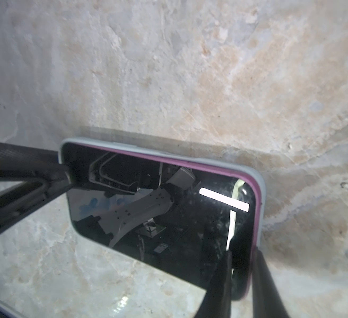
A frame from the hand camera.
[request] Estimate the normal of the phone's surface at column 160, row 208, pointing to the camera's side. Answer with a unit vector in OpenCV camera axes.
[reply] x=-0.60, y=0.20, z=-0.78
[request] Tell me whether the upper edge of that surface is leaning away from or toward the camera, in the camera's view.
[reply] Toward the camera
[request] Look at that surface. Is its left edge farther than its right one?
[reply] Yes
